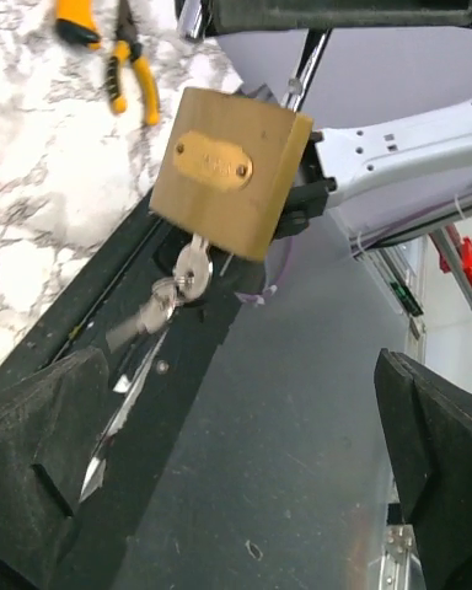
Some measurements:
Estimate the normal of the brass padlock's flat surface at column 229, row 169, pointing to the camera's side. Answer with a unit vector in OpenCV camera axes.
[-0.50, 0.02, -0.87]

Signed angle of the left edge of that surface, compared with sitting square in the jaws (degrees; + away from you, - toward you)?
27

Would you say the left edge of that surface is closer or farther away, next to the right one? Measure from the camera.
Farther away

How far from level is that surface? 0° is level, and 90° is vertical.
82°

